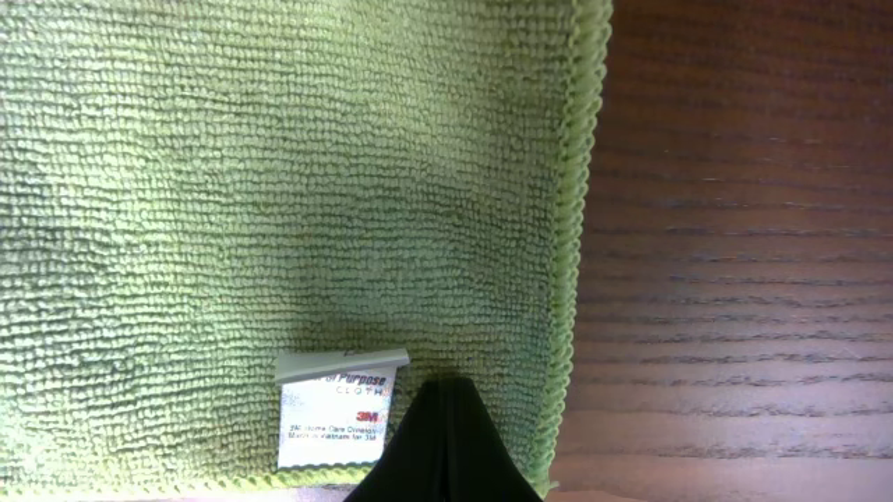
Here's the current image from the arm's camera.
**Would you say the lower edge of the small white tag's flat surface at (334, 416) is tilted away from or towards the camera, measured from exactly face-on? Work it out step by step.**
Normal (right, down, forward): [0.15, 0.27, -0.95]
Result: away from the camera

